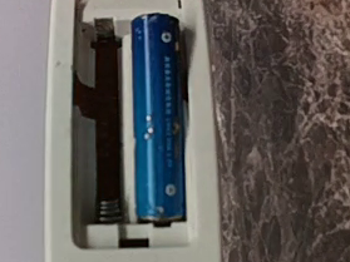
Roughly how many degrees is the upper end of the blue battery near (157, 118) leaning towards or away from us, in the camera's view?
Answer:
Away from us by 15°
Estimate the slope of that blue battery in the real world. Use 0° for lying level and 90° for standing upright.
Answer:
3°
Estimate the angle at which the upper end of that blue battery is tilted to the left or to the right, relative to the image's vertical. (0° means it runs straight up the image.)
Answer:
To the left by 3°
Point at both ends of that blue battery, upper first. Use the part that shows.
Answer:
(152, 14) and (161, 222)
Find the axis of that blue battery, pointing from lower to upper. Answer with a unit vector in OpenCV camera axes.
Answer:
[-0.05, -0.98, 0.21]
